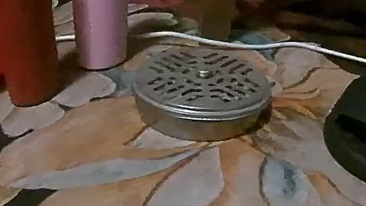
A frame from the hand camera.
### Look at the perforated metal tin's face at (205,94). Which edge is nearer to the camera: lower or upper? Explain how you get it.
Normal (right, down, forward): (0.05, -0.82, -0.56)
Result: lower

